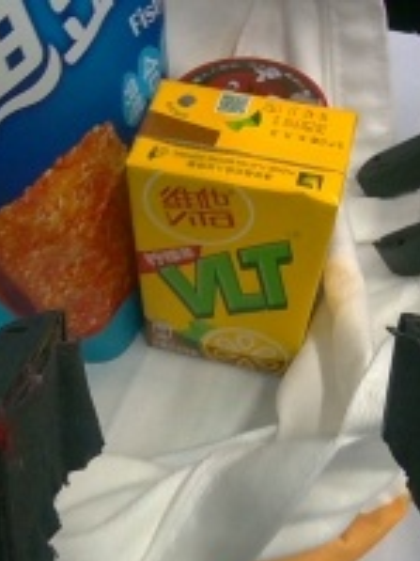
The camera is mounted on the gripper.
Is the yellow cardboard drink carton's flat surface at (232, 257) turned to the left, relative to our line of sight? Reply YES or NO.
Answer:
YES
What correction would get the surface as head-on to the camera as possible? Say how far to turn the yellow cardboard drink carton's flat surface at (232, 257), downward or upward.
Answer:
turn it 49 deg up
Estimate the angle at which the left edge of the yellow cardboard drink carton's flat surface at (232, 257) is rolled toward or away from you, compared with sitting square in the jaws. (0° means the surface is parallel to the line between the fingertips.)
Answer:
16 deg away
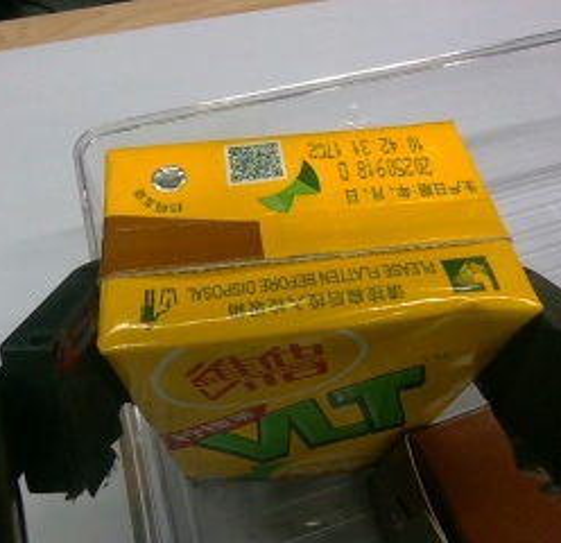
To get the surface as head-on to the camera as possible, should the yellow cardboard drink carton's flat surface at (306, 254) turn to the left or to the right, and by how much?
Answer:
turn it 4 deg left
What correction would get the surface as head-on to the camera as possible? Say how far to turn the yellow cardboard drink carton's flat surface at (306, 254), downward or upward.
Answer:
turn it 30 deg down
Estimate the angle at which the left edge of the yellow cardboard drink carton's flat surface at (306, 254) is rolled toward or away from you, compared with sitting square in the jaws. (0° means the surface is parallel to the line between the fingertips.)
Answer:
2 deg away
